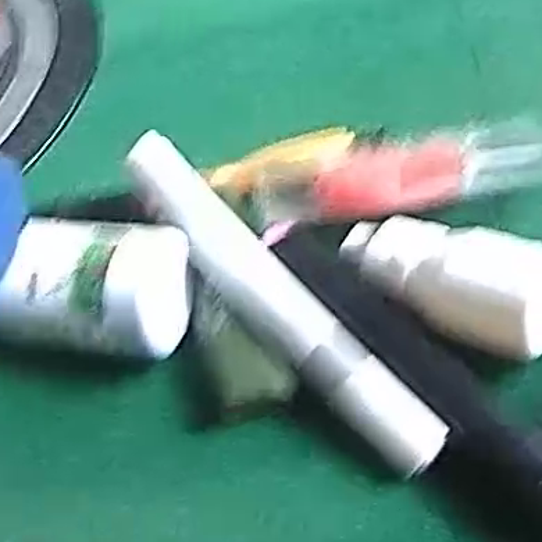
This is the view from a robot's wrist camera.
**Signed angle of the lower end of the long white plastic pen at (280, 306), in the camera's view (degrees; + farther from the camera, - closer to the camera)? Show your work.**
Ends: lower (432, 462); upper (137, 140)
Axis, upper to lower (right, down, forward): (0.60, 0.68, -0.41)
Result: -23

